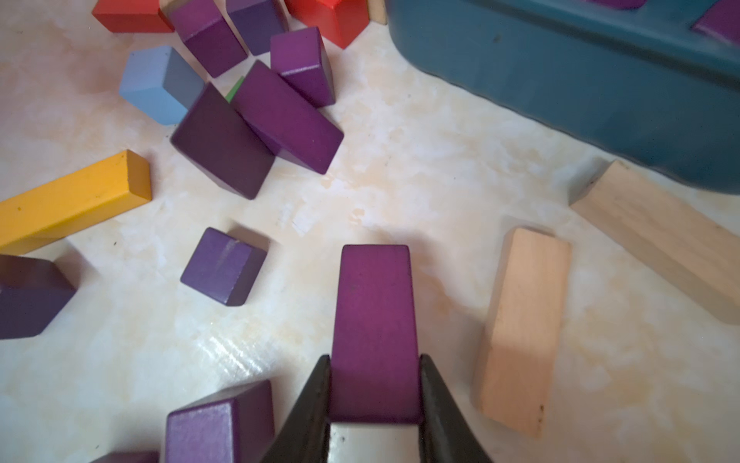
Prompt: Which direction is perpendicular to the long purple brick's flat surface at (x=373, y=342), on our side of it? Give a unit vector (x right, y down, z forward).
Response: [-0.11, -0.55, -0.83]

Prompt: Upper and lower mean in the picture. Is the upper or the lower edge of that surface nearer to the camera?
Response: Lower.

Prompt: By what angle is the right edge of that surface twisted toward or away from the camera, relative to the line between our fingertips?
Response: 6° toward.

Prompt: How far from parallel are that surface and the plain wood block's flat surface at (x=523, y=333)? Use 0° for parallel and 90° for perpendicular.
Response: 18°.

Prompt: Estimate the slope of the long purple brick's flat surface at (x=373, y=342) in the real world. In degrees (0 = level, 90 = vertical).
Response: 18°.

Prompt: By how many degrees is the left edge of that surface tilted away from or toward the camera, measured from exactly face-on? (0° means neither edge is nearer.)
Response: 6° away.

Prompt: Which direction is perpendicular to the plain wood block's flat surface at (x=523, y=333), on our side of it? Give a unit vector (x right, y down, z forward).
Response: [-0.14, -0.26, -0.95]

